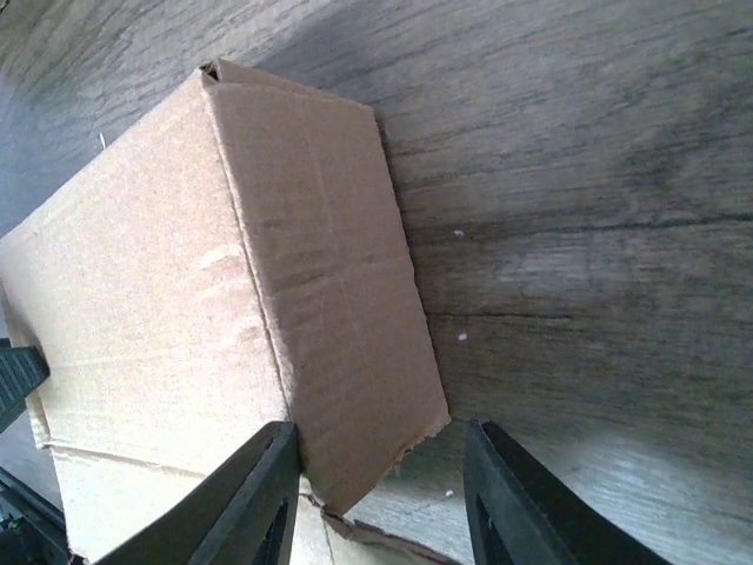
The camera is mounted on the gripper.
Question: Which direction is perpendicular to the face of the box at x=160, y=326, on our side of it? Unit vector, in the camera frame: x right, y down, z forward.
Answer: x=-0.60, y=0.20, z=-0.78

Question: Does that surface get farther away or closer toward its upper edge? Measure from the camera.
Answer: Closer.

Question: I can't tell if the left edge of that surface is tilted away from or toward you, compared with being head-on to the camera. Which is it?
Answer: Away.

